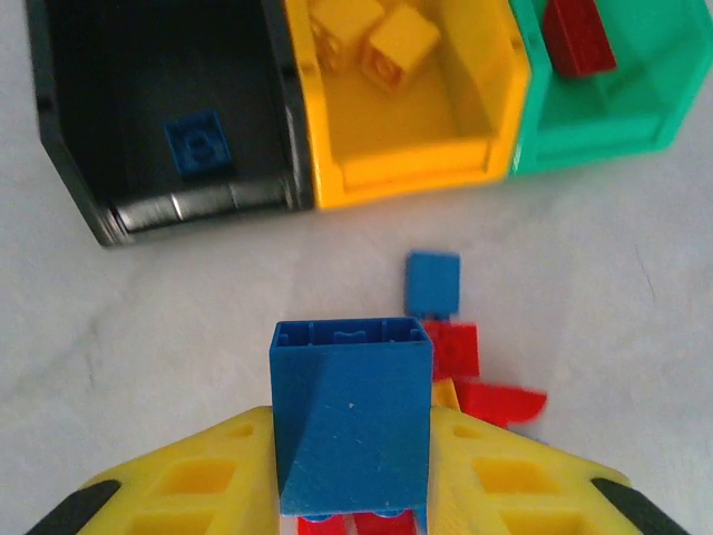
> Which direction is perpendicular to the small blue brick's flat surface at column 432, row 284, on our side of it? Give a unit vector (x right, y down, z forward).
x=0.14, y=-0.17, z=-0.98
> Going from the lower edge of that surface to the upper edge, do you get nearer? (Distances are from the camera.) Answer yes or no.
no
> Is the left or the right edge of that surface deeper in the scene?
right
